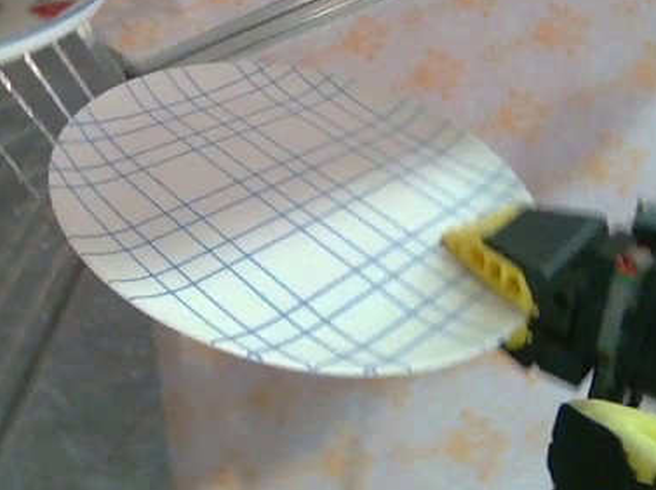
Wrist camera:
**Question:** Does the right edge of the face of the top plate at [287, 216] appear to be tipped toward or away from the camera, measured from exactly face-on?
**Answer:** Away from the camera.

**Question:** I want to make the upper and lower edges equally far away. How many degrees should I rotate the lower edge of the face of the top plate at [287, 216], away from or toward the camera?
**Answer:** Turn it 52° away from the camera.

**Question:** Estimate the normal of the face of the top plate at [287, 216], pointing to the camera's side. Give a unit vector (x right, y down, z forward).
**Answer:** x=0.21, y=-0.75, z=-0.63

